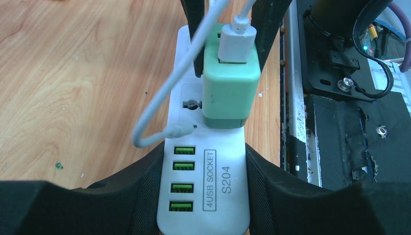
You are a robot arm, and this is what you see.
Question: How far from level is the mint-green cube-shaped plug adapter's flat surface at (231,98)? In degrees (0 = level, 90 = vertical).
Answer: 84°.

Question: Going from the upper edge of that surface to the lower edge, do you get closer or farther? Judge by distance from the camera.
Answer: Farther.

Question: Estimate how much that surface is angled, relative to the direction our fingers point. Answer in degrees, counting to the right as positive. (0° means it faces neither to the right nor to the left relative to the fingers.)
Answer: -1

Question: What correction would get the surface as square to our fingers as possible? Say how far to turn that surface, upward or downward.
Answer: Turn it 6° upward.

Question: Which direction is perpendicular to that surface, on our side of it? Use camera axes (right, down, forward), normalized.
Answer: [-0.04, 0.82, -0.57]

